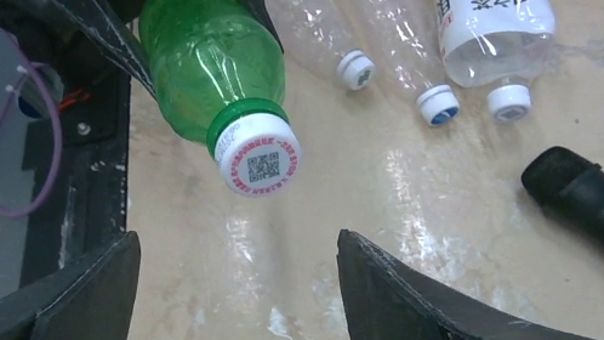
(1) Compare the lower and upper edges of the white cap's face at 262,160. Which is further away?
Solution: the lower edge
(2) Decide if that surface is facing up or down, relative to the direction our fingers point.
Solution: up
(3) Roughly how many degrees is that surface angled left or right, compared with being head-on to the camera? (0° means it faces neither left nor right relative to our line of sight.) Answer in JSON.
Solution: {"direction": "right", "degrees": 18}
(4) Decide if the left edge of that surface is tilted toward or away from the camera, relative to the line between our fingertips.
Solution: toward
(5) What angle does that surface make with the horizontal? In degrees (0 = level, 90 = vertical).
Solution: 68°
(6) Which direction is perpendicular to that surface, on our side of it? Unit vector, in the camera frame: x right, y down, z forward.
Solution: (0.32, 0.57, -0.76)
